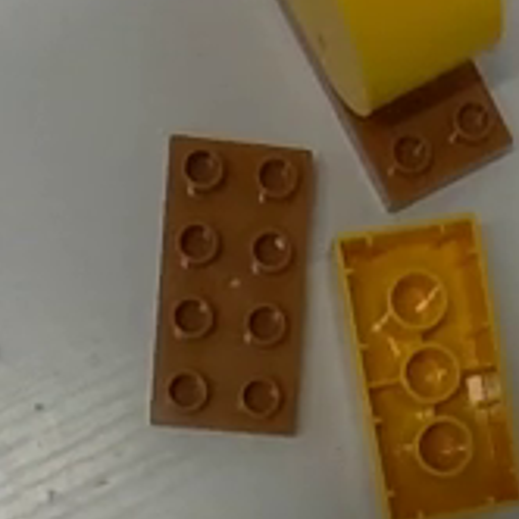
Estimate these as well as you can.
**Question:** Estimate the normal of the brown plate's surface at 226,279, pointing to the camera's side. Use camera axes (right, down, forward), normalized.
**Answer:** [0.04, -0.19, -0.98]

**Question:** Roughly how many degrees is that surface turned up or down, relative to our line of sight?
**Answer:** Up by 10°

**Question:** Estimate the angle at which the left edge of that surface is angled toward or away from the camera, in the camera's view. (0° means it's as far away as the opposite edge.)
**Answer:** Toward by 1°

